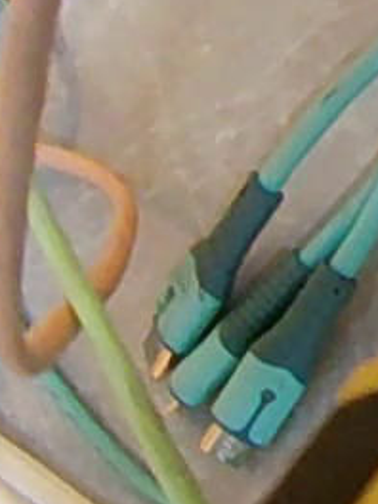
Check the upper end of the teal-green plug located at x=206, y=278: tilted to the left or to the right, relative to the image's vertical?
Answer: right
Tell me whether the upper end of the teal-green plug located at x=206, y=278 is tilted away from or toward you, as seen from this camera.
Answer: toward
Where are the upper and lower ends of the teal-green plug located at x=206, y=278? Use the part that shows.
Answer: x=266, y=181 and x=150, y=374
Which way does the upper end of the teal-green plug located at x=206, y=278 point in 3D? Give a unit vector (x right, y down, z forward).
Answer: (0.53, -0.76, -0.37)
